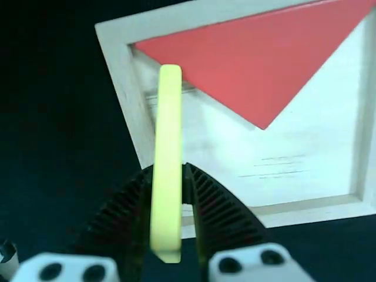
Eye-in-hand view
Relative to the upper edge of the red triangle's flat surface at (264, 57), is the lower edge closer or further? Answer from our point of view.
further
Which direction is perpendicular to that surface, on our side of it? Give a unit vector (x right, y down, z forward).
x=0.01, y=0.46, z=-0.89
